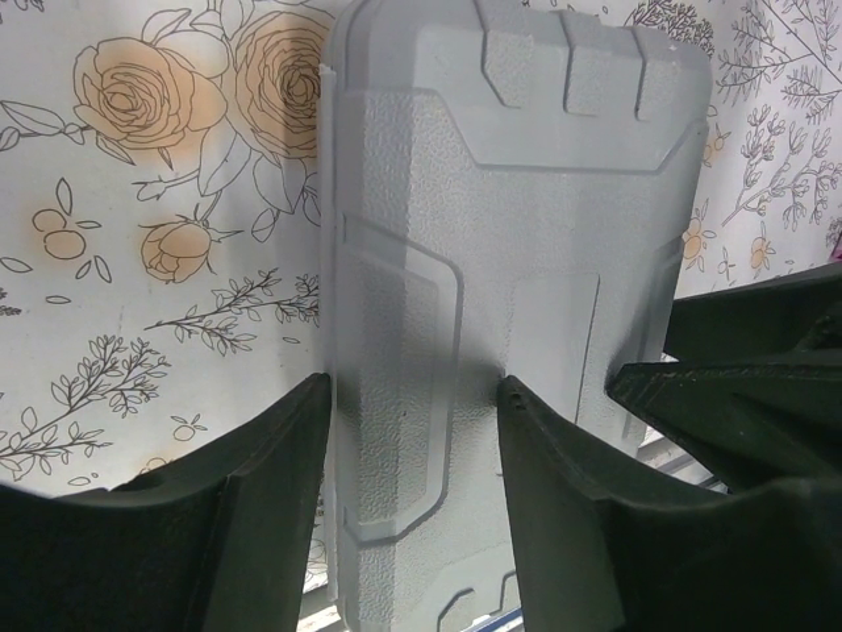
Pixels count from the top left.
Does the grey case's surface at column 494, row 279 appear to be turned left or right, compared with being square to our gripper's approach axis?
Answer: Right
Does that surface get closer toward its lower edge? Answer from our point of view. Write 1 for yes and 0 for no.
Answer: 0
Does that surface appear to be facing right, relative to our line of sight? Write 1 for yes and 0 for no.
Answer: 1
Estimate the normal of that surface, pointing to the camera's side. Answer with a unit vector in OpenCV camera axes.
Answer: x=0.45, y=0.30, z=-0.84
